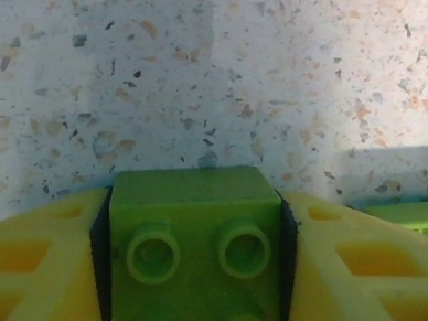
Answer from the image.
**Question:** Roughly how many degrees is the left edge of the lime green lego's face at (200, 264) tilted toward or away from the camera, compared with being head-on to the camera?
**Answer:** 6° toward

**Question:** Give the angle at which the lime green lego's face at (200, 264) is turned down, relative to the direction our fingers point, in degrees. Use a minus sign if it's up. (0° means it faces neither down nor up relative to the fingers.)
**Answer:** -26

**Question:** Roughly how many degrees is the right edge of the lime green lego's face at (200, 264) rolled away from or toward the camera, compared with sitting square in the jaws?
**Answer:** 5° away

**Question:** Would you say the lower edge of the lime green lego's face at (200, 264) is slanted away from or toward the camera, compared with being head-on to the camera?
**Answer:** away

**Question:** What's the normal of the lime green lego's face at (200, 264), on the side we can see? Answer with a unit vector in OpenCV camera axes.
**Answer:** [0.12, 0.25, -0.96]

